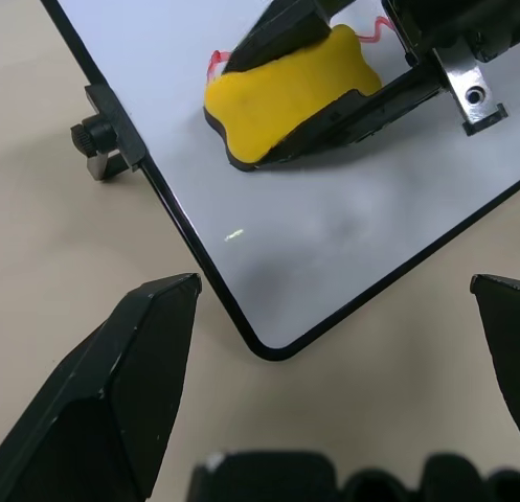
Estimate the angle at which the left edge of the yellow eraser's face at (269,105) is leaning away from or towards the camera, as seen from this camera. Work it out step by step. Normal (right, down, forward): (0.06, -0.01, -1.00)
Result: 5 deg towards the camera
